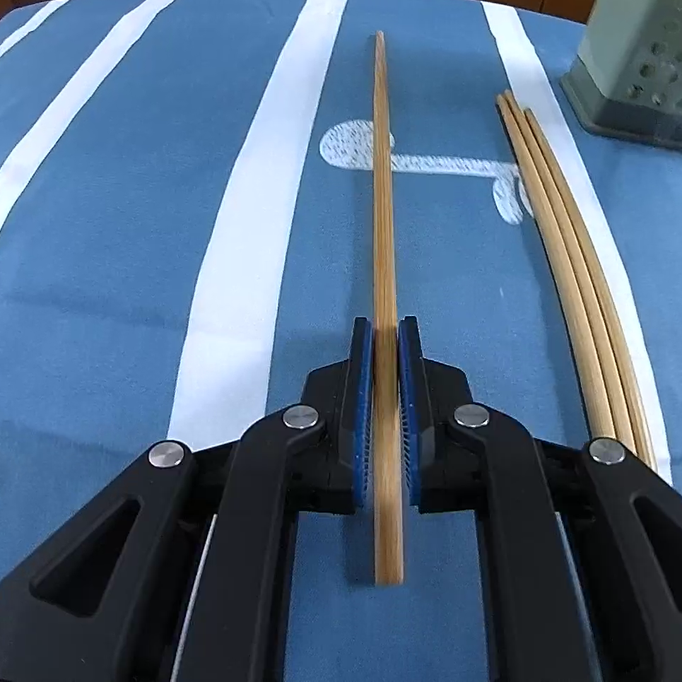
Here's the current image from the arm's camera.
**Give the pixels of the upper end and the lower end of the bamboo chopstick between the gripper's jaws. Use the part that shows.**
380,31 and 389,586

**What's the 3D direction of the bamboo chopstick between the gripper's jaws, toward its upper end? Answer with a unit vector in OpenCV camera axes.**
[0.04, -0.91, 0.41]

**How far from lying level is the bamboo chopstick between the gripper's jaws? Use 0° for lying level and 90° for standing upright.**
0 degrees.

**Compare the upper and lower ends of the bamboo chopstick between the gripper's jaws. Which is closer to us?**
The lower end.

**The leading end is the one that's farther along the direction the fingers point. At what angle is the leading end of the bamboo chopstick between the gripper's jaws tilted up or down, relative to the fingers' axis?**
Up by 35 degrees.

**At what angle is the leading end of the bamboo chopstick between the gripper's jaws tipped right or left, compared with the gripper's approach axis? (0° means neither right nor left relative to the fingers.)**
Left by 1 degree.

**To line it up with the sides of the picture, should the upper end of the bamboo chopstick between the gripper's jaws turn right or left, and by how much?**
Turn it right by 1 degree.

